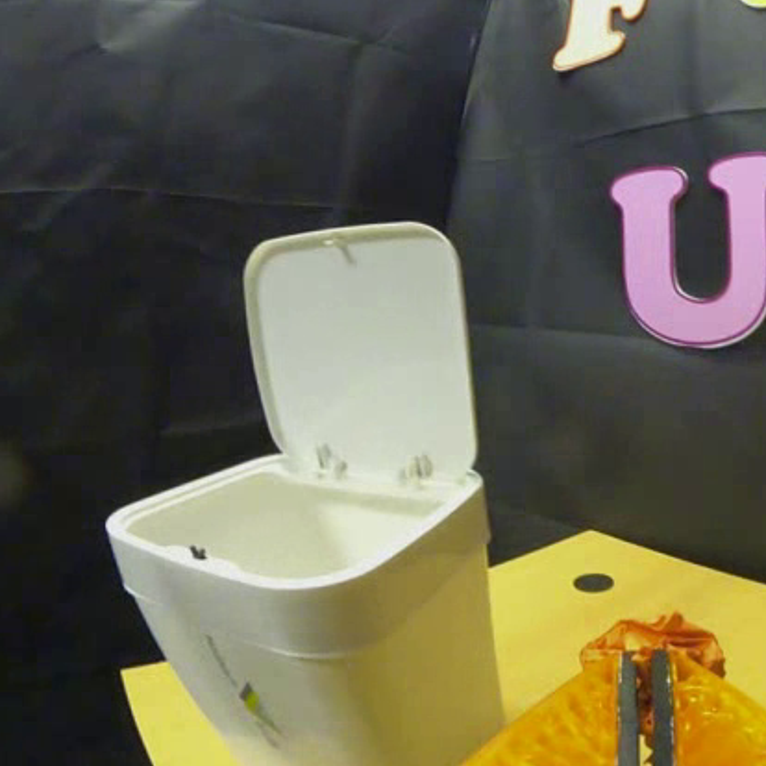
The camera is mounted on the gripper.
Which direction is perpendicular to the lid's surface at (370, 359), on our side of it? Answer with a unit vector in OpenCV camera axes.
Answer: x=-0.57, y=0.23, z=-0.79
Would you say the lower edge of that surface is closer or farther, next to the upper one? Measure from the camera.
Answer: farther
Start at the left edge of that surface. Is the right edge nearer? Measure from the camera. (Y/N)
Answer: Y
